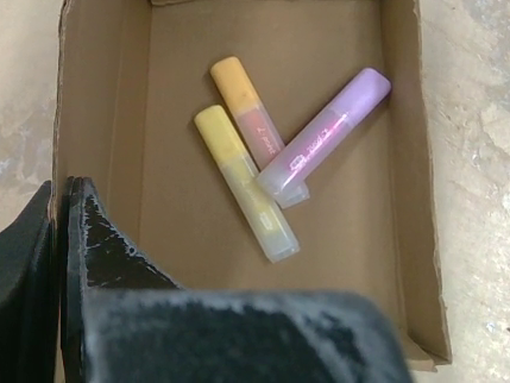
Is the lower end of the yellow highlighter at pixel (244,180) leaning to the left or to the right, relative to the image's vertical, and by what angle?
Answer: Right by 28 degrees
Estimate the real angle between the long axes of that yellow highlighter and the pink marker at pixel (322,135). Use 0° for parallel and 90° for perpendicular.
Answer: 70 degrees
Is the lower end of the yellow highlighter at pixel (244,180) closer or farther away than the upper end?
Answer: Closer
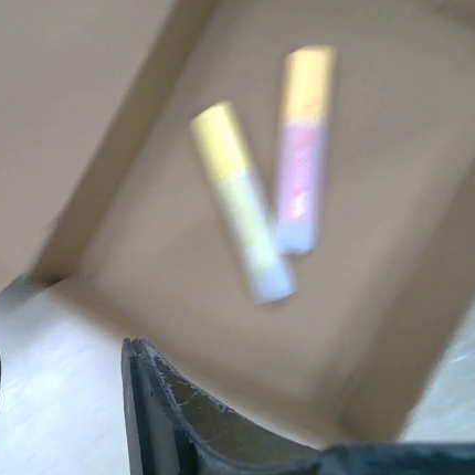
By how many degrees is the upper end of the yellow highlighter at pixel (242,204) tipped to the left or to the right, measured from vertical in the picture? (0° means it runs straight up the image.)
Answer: Left by 20 degrees
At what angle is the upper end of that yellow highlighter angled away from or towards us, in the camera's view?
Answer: Away by 4 degrees
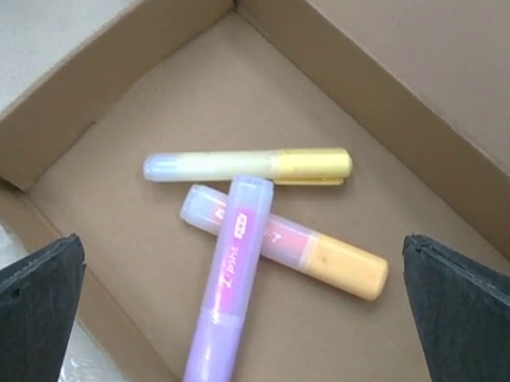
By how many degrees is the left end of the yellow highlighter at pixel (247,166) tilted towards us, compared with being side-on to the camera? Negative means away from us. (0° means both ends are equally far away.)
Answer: -5
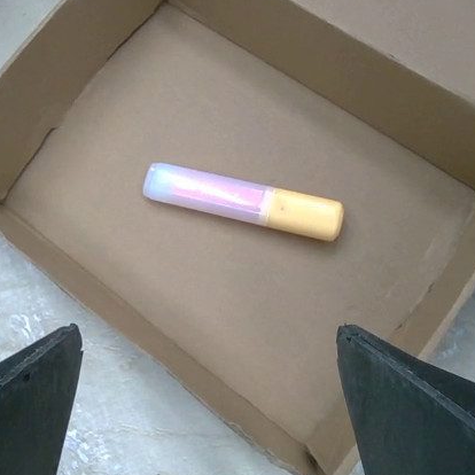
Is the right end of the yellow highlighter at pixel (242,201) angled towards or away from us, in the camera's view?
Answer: Towards
